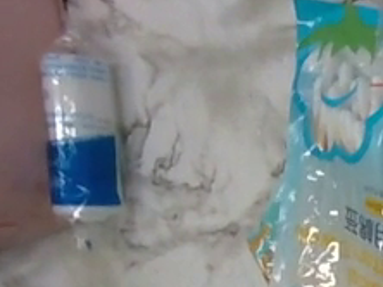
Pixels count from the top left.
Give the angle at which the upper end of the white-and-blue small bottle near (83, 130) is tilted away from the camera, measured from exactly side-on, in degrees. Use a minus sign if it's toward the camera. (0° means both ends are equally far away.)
4
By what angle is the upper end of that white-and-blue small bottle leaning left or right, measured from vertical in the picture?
Left by 3 degrees
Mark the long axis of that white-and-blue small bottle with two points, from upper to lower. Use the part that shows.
(77, 35) and (89, 220)
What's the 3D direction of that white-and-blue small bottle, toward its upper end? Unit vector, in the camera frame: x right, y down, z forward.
(0.02, -1.00, 0.06)
